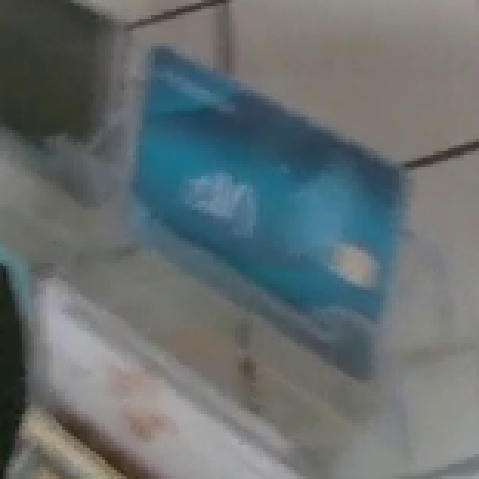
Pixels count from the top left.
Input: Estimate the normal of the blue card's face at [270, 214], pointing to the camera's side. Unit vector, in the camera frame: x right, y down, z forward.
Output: x=-0.68, y=0.24, z=-0.69
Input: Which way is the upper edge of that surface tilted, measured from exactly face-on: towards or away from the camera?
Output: Towards.
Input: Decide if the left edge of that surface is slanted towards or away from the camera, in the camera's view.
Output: Away.
